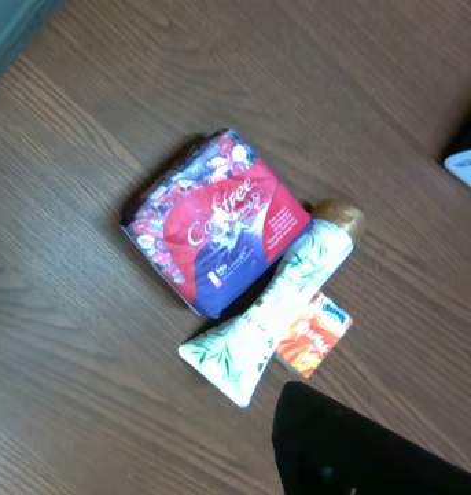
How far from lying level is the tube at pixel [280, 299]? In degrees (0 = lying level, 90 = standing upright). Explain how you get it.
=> Ends: lower [212, 384]; upper [354, 207]
Axis, upper to lower (right, down, forward): (-0.57, 0.76, -0.31)
Up: (0.52, 0.04, -0.85)
Result: 0 deg
